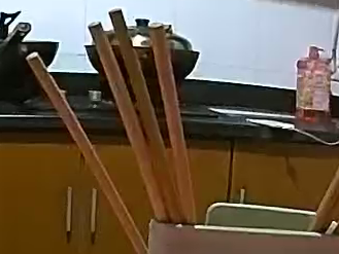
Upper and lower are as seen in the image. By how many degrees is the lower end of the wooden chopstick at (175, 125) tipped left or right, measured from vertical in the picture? 10° right.
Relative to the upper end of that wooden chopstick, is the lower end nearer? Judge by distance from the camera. No.
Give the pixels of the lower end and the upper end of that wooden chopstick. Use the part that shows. (190, 225) and (156, 26)
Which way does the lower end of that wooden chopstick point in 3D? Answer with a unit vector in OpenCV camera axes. (0.14, 0.87, 0.47)
